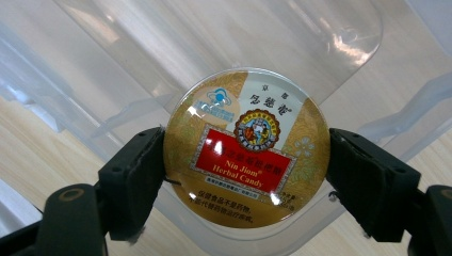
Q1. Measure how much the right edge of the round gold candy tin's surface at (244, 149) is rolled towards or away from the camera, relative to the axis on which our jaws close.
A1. 0 degrees

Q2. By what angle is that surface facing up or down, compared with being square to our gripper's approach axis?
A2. Up by 8 degrees

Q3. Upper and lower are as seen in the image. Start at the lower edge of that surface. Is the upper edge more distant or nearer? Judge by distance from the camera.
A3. Nearer

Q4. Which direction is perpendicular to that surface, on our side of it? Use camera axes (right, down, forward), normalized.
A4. [0.01, 0.17, -0.99]

